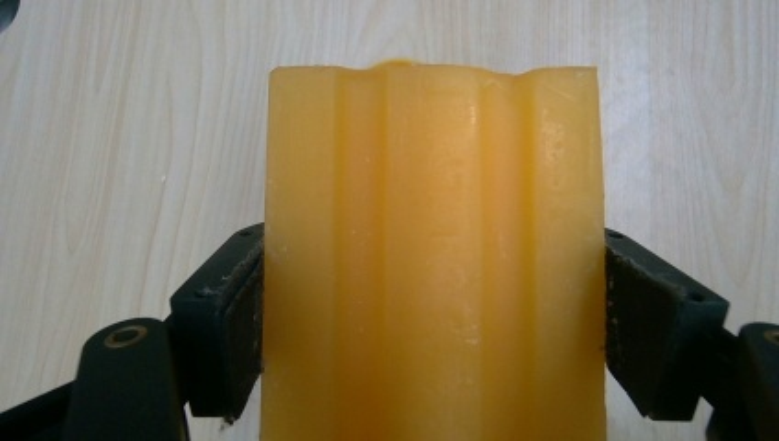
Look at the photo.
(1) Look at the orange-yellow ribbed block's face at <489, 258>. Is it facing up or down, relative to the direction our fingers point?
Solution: Up
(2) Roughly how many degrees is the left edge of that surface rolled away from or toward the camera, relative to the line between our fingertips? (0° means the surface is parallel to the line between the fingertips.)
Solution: 5 degrees toward
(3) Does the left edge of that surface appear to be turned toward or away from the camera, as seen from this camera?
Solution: Toward
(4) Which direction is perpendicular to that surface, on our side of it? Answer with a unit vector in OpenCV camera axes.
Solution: [0.09, -0.04, -1.00]
